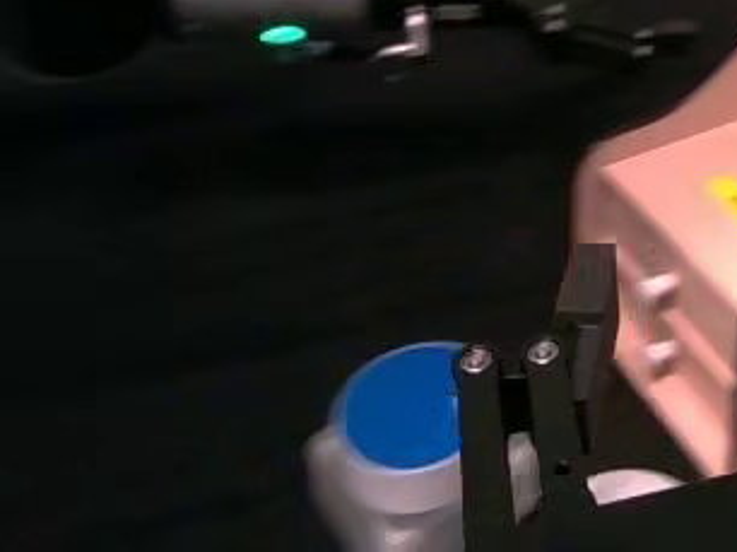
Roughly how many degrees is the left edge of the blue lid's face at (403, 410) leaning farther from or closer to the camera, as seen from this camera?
farther from the camera by 9 degrees
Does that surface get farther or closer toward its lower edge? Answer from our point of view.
closer
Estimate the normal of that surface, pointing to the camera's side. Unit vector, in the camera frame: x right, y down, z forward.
(-0.13, -0.72, -0.68)
